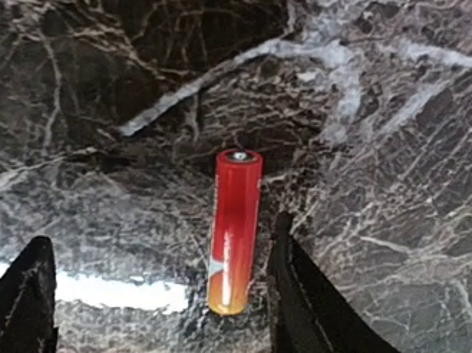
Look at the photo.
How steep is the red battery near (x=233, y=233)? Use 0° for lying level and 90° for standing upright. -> 0 degrees
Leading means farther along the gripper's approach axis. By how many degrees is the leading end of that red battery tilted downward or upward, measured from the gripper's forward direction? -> 70 degrees upward
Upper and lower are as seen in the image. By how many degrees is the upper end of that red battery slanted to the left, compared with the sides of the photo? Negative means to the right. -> -5
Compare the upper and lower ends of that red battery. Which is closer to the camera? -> the upper end
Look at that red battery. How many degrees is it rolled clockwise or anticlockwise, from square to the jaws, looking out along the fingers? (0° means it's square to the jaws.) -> 1 degree clockwise
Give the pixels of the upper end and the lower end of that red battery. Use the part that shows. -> (x=239, y=150) and (x=226, y=315)
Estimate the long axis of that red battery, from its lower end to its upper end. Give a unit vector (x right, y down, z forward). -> [0.05, -0.90, -0.42]
